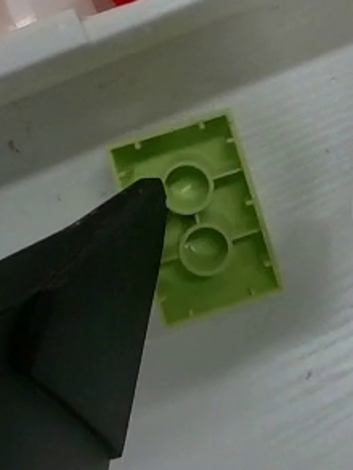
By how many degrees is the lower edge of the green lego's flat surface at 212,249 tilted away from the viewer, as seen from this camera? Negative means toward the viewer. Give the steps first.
Normal (right, down, forward): x=-0.03, y=0.16, z=-0.99
Result: 10

